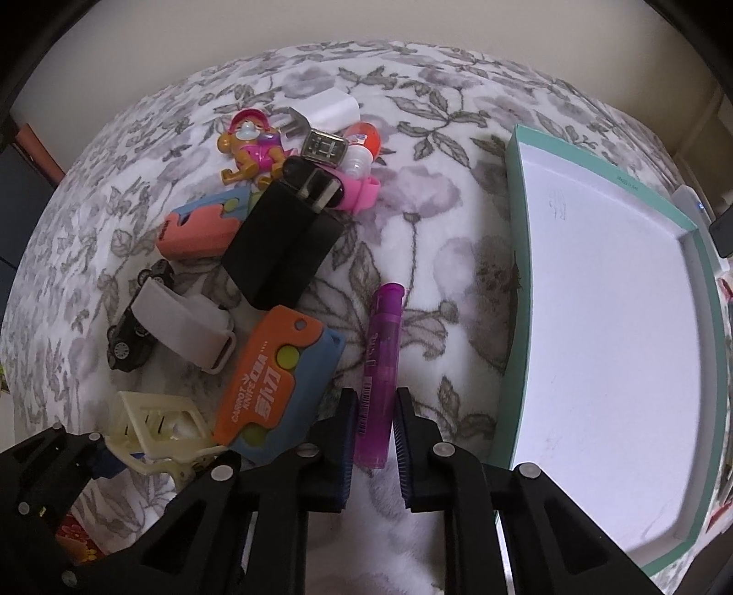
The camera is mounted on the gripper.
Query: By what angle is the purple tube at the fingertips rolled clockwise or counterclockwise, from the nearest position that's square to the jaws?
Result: 7° clockwise
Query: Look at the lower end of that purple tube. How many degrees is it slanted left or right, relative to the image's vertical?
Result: 6° left
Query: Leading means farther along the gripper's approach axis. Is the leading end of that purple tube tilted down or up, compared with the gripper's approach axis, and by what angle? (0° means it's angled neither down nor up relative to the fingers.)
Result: 58° up
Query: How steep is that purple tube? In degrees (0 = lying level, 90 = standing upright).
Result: 1°
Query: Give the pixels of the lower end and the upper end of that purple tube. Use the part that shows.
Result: (369, 468) and (388, 282)
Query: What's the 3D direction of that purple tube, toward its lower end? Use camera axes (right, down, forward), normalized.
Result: x=-0.11, y=0.92, z=-0.38
